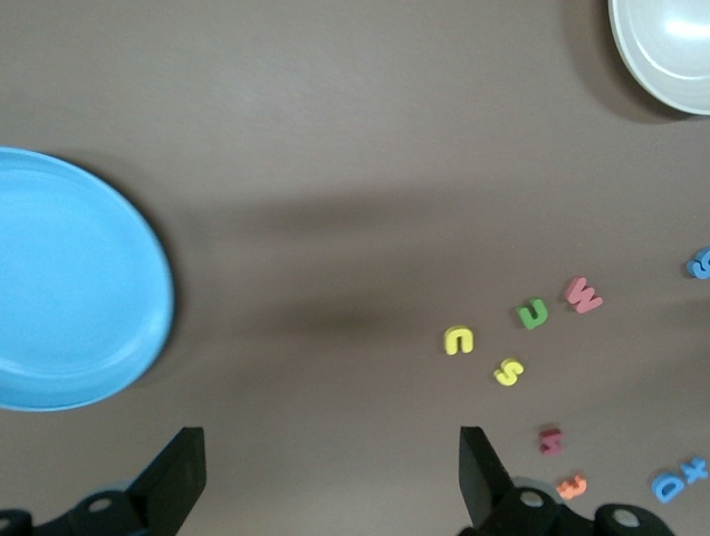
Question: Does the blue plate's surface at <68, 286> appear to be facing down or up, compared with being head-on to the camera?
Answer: Down.

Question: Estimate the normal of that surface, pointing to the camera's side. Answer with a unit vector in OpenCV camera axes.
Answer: (0.10, 0.24, -0.96)

